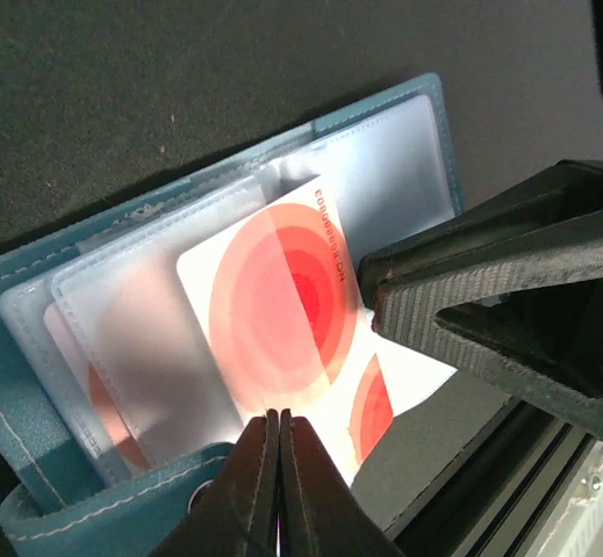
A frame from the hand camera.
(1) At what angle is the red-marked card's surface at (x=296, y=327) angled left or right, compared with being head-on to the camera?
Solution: 45° right
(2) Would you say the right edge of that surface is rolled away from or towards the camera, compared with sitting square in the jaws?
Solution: Away
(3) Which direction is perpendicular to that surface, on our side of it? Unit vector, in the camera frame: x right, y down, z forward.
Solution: [0.71, 0.05, -0.70]
